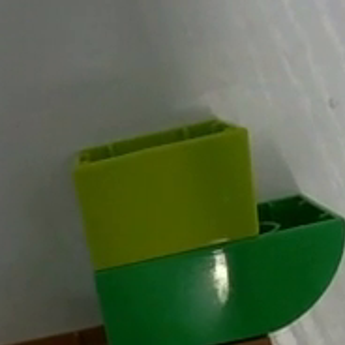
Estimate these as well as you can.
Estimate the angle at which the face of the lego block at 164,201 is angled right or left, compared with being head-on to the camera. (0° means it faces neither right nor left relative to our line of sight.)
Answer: Right by 6 degrees
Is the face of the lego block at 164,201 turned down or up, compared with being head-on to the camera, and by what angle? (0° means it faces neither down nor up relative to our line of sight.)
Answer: Down by 6 degrees
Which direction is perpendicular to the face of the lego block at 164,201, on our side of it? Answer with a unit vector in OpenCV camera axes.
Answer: [0.11, 0.07, -0.99]
